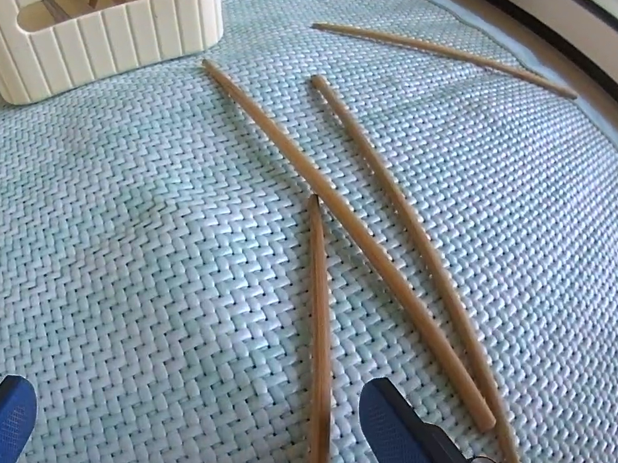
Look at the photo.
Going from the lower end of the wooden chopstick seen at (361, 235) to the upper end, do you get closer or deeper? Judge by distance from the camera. Deeper.
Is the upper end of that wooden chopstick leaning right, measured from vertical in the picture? Nope.
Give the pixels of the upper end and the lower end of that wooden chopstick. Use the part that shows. (203, 60) and (489, 429)
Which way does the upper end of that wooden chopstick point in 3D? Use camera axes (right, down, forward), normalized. [-0.54, -0.72, 0.43]
